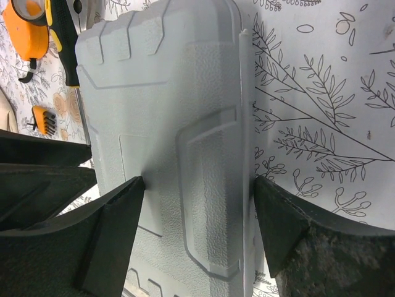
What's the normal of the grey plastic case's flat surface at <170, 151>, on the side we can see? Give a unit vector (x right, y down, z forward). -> [-0.59, 0.23, -0.77]
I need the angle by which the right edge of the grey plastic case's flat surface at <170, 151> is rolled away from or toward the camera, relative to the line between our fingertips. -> toward by 35 degrees
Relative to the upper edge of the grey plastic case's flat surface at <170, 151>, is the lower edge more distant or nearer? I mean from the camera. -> more distant
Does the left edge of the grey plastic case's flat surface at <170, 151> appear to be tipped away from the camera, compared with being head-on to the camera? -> yes
